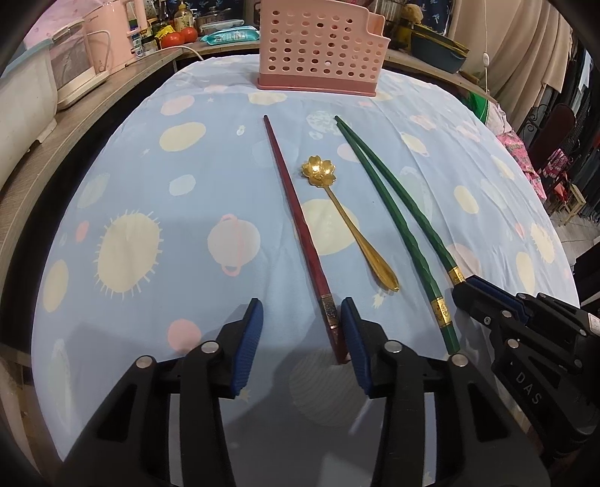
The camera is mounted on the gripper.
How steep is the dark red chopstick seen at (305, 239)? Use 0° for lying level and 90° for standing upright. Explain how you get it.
Ends: lower (344, 364); upper (264, 115)
Axis, upper to lower (right, down, forward): [0.26, 0.85, -0.47]
Up: [0.08, -0.50, -0.86]
Result: 0°
